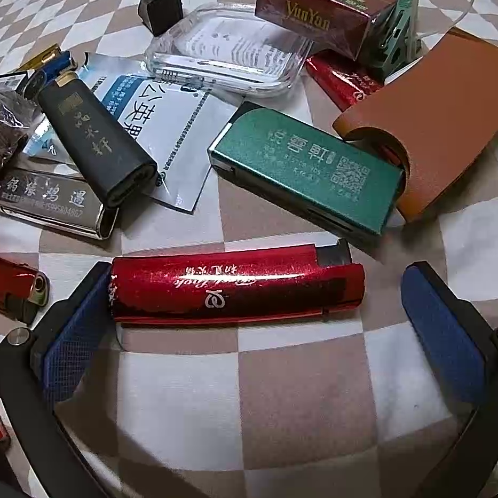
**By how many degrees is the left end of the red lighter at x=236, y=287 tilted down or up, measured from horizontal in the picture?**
6 deg down.

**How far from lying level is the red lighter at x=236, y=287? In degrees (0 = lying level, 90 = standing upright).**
1 deg.

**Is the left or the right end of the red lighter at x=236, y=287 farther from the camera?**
Left.

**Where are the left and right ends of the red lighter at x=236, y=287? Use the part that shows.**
x=109, y=294 and x=363, y=268

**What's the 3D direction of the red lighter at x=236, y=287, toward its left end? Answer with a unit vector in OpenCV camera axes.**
(-0.99, 0.12, 0.09)

